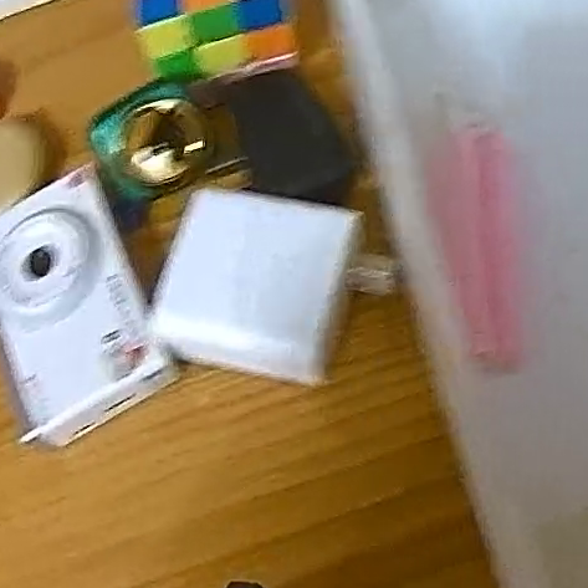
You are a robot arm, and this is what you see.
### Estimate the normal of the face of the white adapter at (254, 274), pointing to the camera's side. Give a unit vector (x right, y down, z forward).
[-0.12, -0.39, -0.91]

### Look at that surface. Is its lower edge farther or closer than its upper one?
Closer.

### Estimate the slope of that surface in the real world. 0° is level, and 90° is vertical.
2°.

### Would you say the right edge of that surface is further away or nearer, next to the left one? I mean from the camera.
Nearer.

